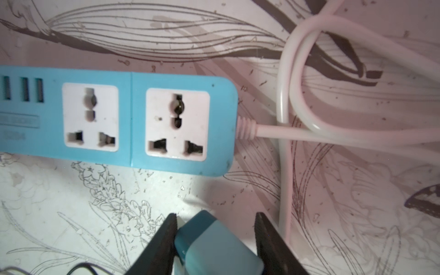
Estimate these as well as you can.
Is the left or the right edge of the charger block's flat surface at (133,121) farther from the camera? Left.
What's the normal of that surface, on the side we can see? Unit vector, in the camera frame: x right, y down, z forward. [-0.08, 0.12, -0.99]
